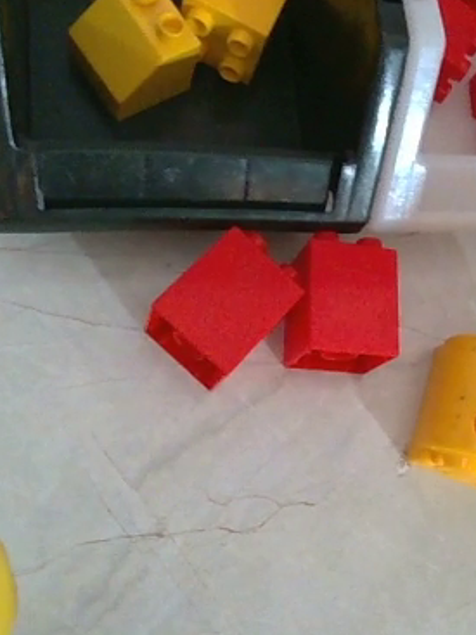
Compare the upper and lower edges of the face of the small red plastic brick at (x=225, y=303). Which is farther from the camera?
upper

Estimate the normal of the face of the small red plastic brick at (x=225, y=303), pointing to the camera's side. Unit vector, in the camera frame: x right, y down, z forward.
[0.20, -0.25, -0.95]

